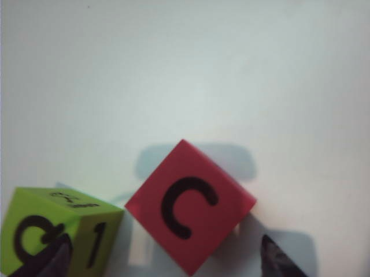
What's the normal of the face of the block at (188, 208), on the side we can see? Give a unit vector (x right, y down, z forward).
(-0.26, -0.16, -0.95)
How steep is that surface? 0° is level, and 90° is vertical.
2°
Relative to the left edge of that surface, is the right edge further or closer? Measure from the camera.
Closer
